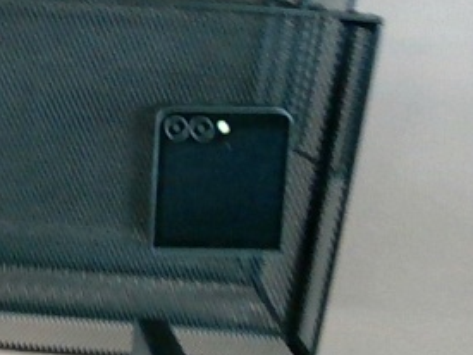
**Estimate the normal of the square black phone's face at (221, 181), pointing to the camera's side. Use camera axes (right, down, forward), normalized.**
[0.28, 0.30, -0.91]

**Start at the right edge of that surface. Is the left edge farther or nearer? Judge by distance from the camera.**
Nearer.

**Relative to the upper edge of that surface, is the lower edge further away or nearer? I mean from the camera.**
Further away.

